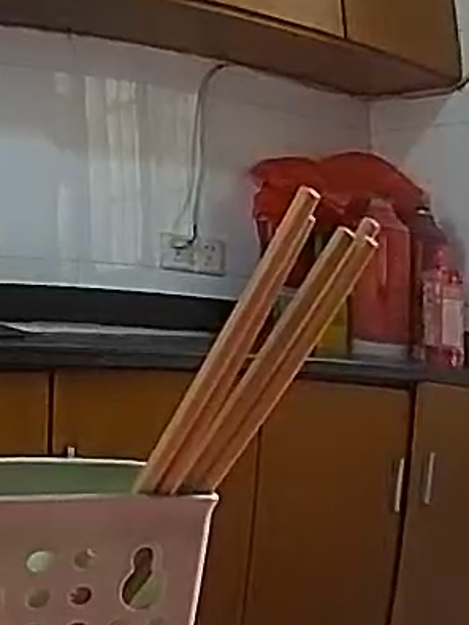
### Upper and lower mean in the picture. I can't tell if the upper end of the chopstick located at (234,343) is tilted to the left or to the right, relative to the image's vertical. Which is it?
right

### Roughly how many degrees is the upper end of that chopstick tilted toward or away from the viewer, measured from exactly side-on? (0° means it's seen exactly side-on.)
toward by 8 degrees

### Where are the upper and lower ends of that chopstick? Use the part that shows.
(312,189) and (149,497)

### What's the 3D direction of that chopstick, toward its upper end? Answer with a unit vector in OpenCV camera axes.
[0.48, -0.87, -0.11]

